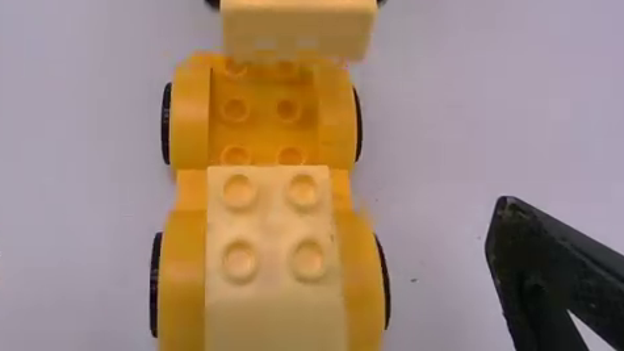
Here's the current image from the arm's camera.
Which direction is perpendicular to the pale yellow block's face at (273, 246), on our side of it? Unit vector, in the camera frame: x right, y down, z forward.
(0.20, -0.34, -0.92)
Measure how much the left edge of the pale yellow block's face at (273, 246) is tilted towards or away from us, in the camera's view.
towards by 8°
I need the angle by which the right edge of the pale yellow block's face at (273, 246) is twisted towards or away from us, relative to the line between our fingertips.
away by 5°
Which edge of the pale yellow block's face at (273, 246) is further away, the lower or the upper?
upper
